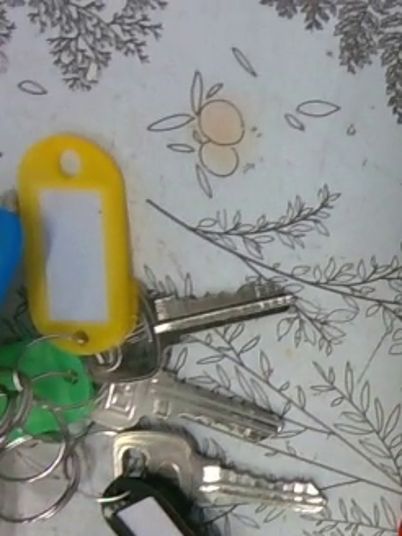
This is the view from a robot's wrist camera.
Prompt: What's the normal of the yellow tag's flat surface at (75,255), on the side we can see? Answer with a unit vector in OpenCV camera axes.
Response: x=-0.46, y=0.00, z=-0.89

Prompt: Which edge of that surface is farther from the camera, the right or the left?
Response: left

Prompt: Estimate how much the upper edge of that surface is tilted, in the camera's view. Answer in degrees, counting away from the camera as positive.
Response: 0

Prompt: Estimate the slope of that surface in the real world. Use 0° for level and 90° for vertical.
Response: 6 deg

